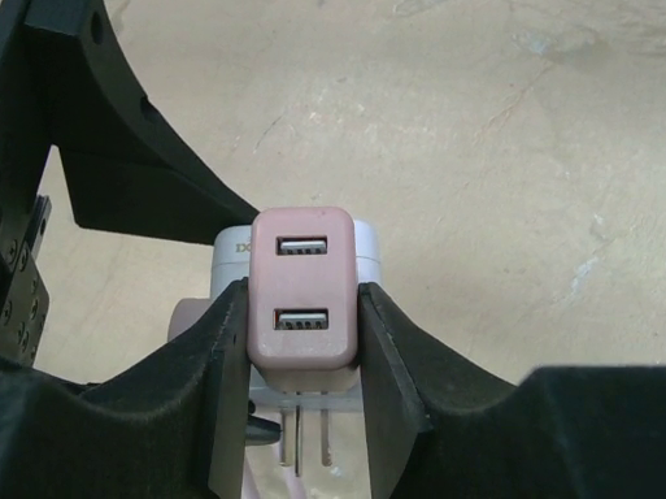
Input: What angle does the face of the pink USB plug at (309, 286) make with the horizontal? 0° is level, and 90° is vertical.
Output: 19 degrees
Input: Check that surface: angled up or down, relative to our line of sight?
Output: Up
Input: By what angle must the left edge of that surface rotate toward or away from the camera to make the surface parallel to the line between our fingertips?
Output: Turn it 4 degrees toward the camera
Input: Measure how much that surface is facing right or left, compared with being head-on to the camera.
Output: 5 degrees left
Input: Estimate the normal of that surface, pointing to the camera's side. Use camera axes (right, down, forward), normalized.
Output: (-0.04, -0.34, -0.94)
